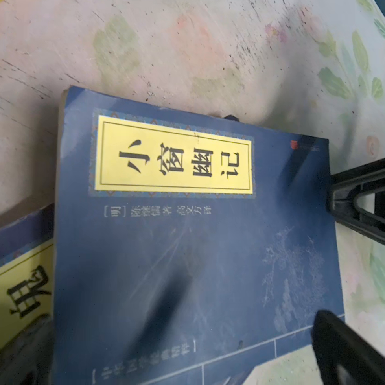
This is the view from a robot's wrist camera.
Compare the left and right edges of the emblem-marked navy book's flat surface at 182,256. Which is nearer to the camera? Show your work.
Normal (right, down, forward): x=0.55, y=-0.06, z=-0.83
Result: left

